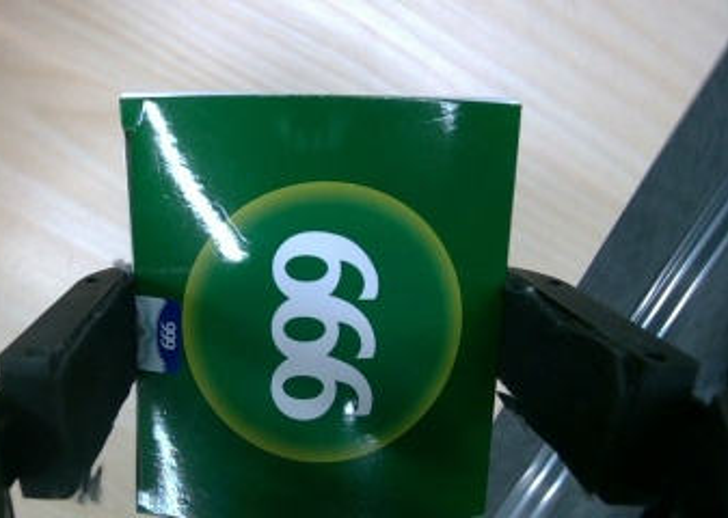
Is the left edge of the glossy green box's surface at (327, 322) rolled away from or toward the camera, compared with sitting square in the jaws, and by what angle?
Away by 2 degrees.

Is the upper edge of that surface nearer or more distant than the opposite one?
Nearer.

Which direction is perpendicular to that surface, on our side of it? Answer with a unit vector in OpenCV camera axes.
(0.17, 0.14, -0.98)

